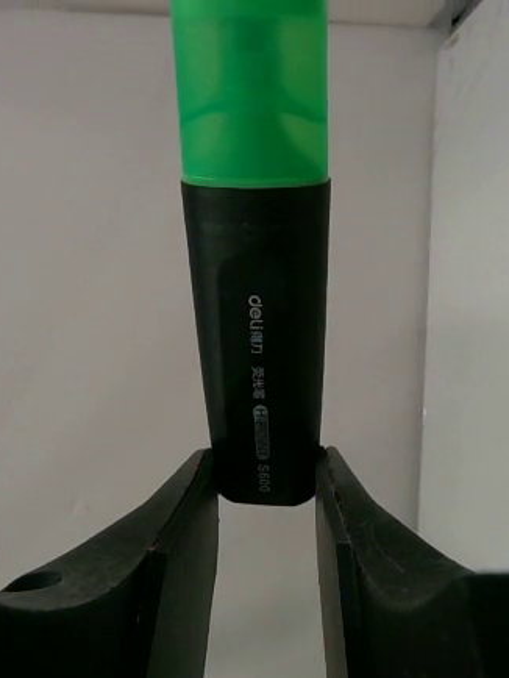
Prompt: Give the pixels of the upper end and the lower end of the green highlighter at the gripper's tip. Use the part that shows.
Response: <251, 0> and <260, 505>

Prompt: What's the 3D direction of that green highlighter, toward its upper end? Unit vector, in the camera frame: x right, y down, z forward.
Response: (-0.02, -0.91, -0.40)

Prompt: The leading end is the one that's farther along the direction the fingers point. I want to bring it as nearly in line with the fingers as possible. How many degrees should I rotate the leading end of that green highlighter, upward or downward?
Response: turn it 68 deg down

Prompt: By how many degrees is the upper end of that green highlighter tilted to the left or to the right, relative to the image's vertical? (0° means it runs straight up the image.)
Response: 1 deg left

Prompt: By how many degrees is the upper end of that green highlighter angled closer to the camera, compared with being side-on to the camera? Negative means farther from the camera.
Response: 20

